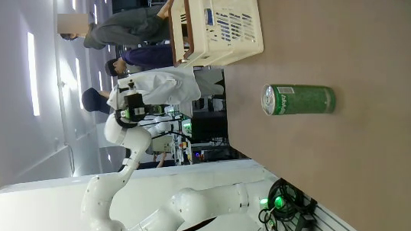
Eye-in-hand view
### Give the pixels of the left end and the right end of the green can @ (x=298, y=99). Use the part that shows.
(x=261, y=99) and (x=335, y=101)

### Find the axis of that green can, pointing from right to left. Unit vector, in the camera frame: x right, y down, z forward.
(-0.98, 0.06, -0.20)

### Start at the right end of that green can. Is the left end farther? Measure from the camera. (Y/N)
N

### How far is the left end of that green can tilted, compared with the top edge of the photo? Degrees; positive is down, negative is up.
-1

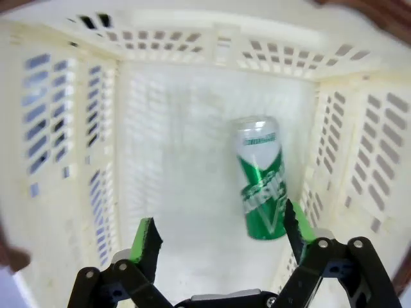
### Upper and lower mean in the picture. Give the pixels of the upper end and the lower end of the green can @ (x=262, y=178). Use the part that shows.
(x=258, y=116) and (x=264, y=240)

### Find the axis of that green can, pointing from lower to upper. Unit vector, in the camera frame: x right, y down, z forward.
(-0.10, -0.98, -0.16)

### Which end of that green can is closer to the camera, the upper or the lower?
the upper end

